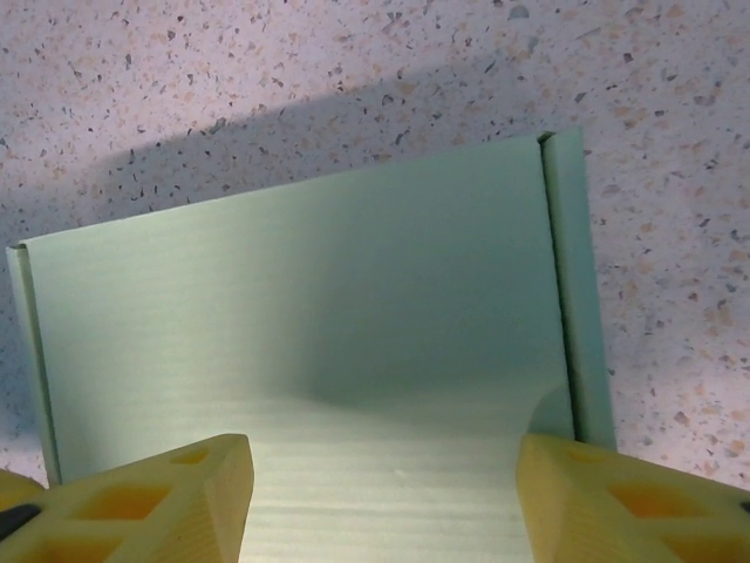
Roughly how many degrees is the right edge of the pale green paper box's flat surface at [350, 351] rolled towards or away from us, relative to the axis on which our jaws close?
Towards us by 15°
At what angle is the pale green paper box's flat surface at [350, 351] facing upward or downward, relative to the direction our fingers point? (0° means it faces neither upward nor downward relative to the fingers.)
Upward by 24°
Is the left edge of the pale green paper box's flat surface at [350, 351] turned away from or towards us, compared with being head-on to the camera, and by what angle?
Away from us by 19°
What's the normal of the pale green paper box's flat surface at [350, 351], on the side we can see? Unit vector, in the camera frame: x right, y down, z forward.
x=-0.27, y=0.03, z=-0.96
